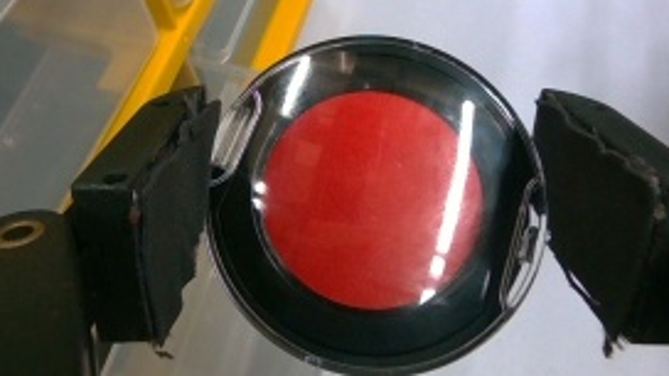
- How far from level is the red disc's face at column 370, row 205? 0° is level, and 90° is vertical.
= 8 degrees
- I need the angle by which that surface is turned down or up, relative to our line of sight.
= Up by 13 degrees
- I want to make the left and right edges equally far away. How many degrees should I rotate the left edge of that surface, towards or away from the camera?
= Turn it away from the camera by 5 degrees
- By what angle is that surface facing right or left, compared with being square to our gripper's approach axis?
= 0 degrees
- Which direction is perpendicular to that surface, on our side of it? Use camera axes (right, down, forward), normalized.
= x=0.02, y=-0.25, z=-0.97
